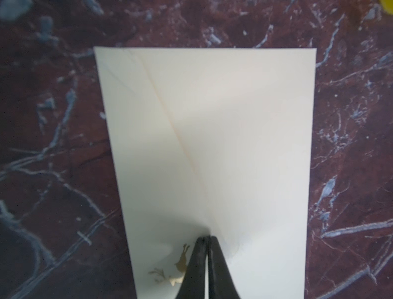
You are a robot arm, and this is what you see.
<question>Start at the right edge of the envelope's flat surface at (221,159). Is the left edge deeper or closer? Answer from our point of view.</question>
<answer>closer</answer>
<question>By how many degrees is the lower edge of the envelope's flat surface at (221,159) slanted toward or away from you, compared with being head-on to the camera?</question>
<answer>away from me by 14 degrees</answer>
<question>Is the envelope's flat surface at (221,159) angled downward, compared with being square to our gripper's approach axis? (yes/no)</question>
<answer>no</answer>
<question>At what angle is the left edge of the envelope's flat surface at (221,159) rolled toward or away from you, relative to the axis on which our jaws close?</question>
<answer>toward me by 12 degrees</answer>
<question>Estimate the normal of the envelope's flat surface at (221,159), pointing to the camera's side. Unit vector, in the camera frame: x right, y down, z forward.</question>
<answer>[0.15, 0.17, -0.97]</answer>
